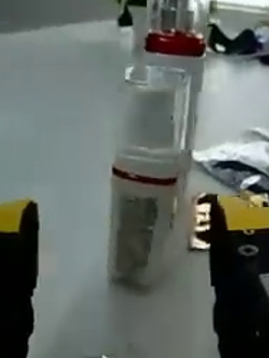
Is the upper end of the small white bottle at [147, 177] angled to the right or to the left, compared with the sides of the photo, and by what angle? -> 7° right.
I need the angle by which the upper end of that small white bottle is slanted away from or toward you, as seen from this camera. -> 31° toward.
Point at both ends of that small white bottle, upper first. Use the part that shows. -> [158, 67] and [132, 284]
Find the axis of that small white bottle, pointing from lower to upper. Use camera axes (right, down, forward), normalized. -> x=0.08, y=-0.88, z=-0.46
